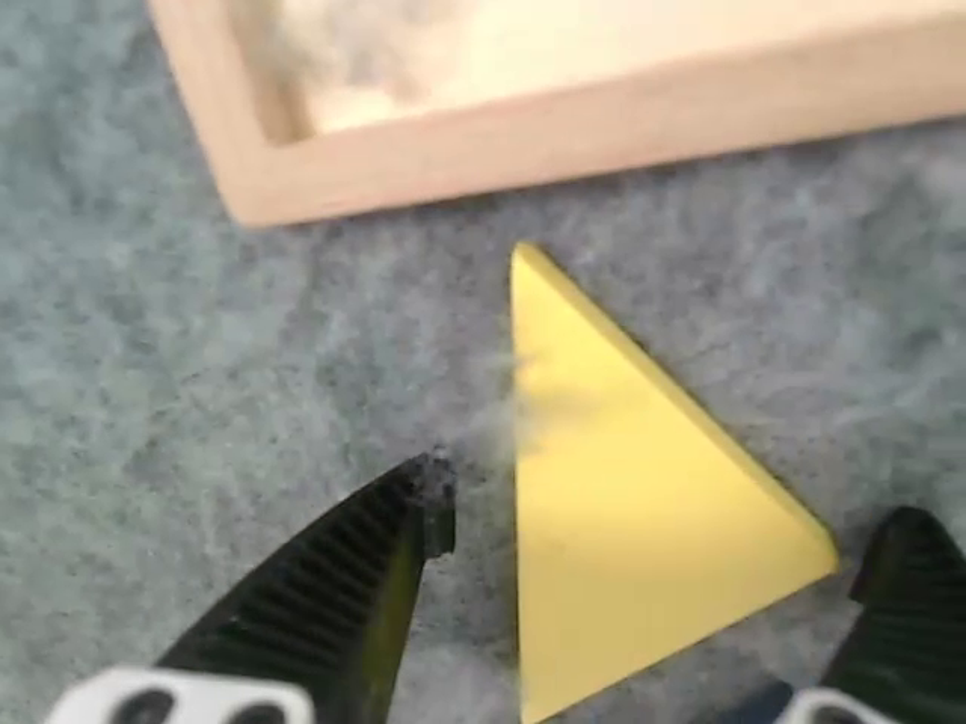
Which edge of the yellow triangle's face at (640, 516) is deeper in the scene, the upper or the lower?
the lower edge
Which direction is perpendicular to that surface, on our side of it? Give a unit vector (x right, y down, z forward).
[-0.21, 0.42, -0.88]
